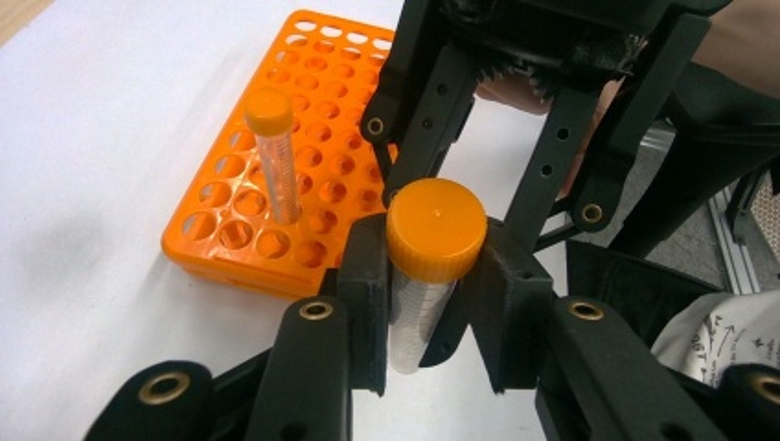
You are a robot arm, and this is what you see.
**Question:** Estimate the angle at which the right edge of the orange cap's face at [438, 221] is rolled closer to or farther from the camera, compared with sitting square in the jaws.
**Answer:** Farther by 1°.

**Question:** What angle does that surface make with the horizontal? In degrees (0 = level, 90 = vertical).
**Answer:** 7°.

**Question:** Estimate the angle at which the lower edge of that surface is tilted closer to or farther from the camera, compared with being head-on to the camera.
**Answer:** Closer by 34°.

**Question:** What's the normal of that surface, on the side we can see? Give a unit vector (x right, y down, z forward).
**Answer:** x=0.02, y=-0.55, z=-0.83

